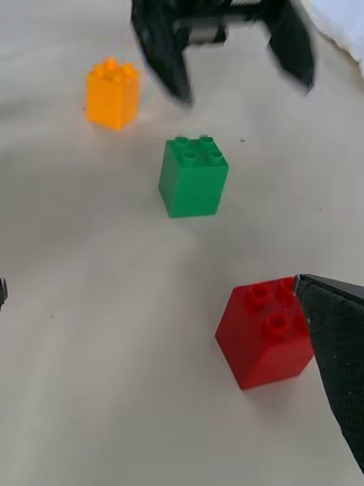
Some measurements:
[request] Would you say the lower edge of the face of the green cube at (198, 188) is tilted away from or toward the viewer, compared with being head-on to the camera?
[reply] away from the viewer
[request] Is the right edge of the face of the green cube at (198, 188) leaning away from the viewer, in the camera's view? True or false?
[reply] true
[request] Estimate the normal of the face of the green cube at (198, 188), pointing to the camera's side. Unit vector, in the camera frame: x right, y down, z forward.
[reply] (0.25, 0.67, -0.70)
